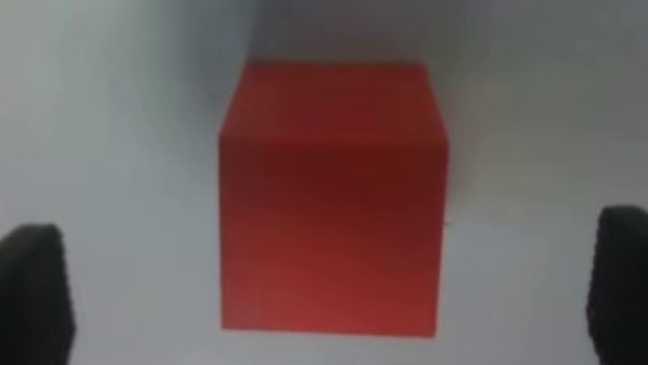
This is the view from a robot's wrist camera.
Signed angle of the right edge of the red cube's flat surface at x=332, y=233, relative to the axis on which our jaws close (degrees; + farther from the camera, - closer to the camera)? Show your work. Normal (right, down, forward): (0.01, 0.47, -0.88)
Line between the fingertips: (1.00, 0.00, 0.07)
Result: -3
